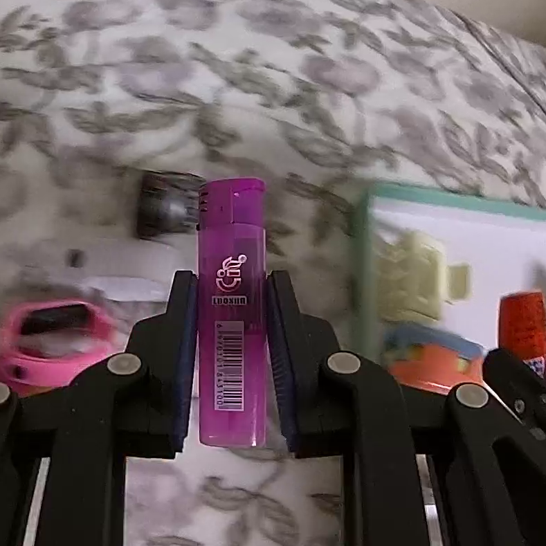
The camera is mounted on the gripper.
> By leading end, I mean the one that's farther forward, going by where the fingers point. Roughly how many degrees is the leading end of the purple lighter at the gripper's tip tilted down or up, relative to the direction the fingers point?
Up by 57°
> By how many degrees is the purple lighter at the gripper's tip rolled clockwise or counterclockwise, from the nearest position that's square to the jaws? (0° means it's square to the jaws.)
Counterclockwise by 1°
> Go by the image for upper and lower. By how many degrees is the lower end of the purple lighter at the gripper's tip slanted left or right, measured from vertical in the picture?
0°
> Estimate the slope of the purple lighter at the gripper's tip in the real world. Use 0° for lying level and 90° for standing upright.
11°
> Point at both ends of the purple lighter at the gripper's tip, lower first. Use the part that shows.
(233, 446) and (230, 178)
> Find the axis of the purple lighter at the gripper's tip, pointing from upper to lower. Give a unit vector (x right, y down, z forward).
x=0.03, y=1.00, z=-0.08
